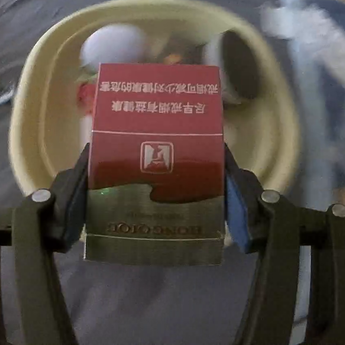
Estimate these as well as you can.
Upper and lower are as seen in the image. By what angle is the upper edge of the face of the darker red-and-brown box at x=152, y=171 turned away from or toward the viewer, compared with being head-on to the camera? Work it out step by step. Normal (right, down, forward): (0.08, -0.04, -1.00)
Result: Away by 2°.
